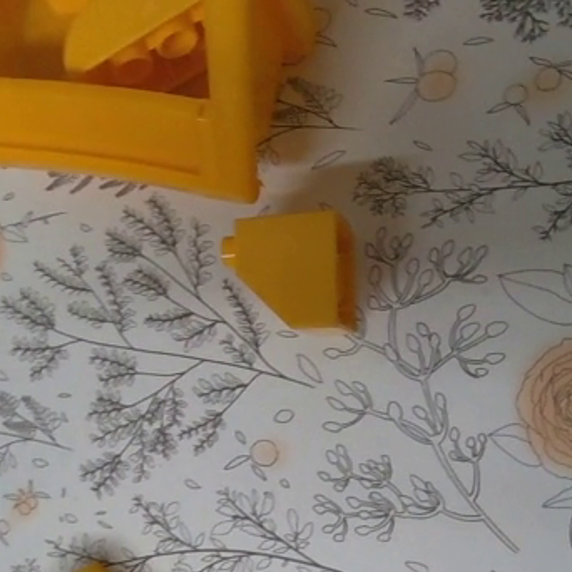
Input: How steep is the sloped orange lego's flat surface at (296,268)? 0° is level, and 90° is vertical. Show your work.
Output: Normal (right, down, forward): [-0.23, -0.12, -0.96]
Up: [-0.25, -0.14, -0.96]
Result: 1 deg.
